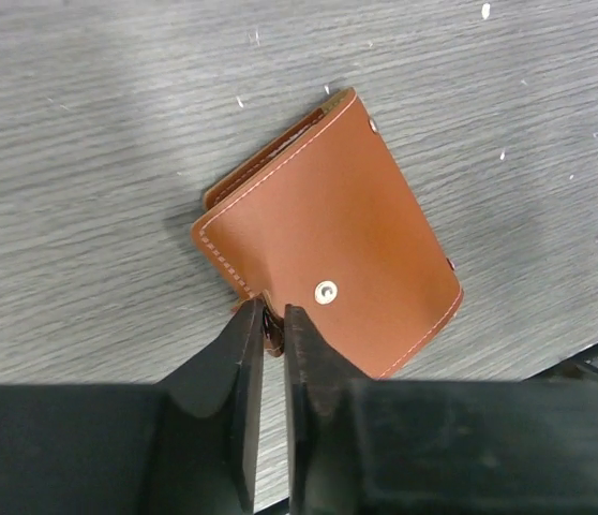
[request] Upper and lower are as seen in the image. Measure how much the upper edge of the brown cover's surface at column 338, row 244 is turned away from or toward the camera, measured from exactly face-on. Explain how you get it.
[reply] Normal (right, down, forward): x=0.40, y=0.20, z=-0.89
Result: Toward by 11 degrees
